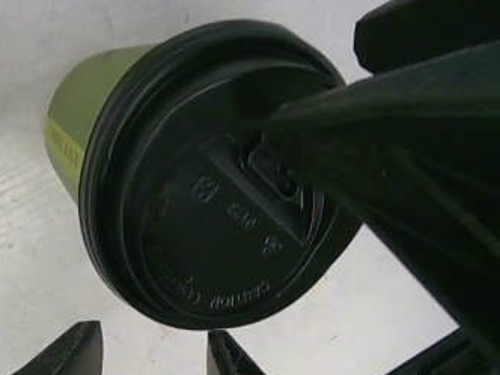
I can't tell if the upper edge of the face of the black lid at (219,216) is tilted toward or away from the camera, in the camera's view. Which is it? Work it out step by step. Normal (right, down, forward): [0.49, 0.33, -0.81]
Result: Toward the camera
